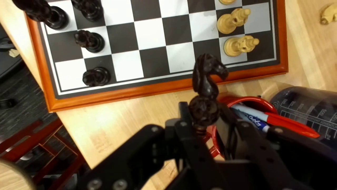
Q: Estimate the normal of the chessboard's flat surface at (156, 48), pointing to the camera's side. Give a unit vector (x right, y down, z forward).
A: x=0.08, y=0.15, z=-0.99
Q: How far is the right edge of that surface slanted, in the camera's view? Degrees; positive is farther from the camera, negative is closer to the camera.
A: 1
